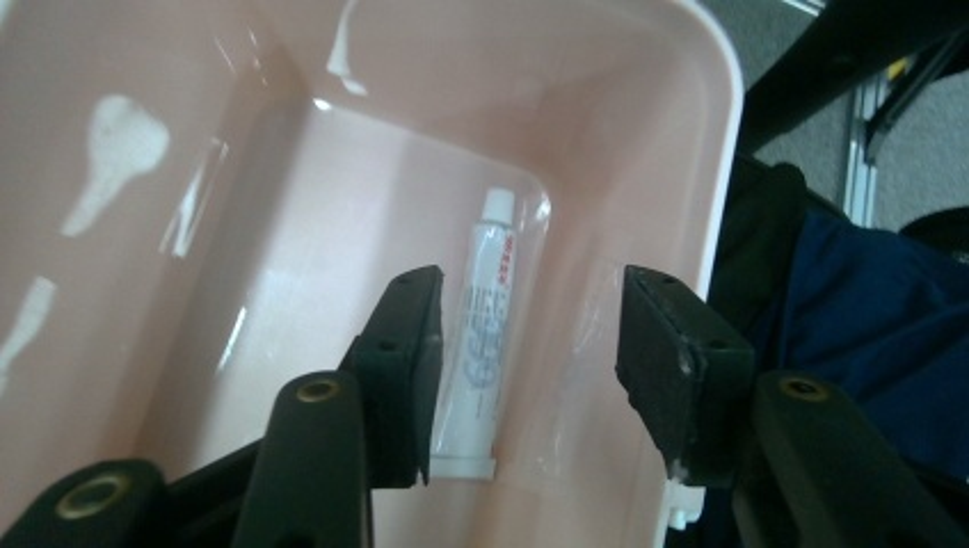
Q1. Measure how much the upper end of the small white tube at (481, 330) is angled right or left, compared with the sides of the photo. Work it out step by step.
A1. Ends: upper (502, 188); lower (459, 480)
Result: 8° right

